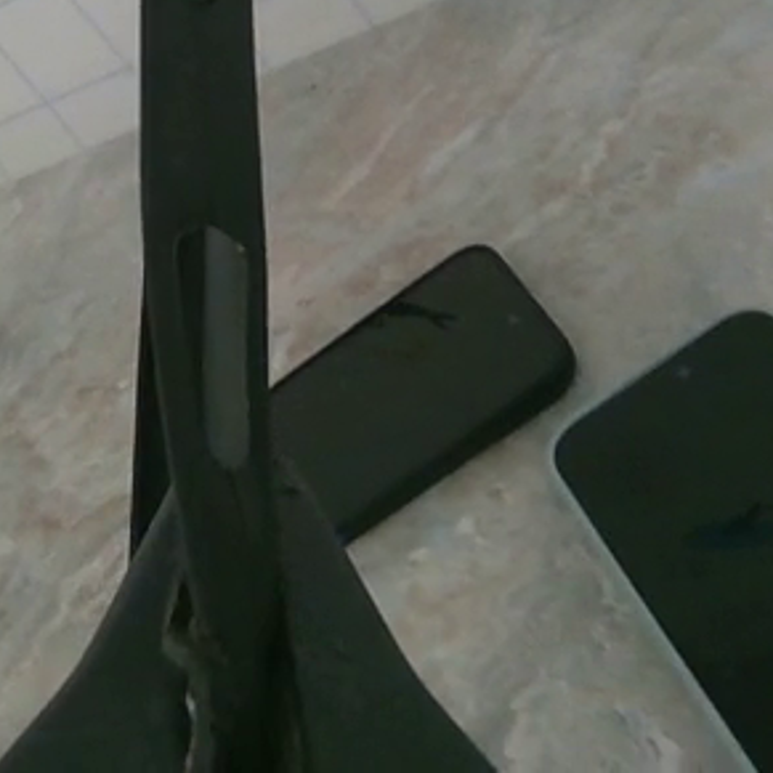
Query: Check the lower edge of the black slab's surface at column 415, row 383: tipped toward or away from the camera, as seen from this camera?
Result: toward
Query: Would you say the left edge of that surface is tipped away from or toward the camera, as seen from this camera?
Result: away
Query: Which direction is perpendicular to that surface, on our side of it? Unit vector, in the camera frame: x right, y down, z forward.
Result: (-0.51, -0.55, -0.66)
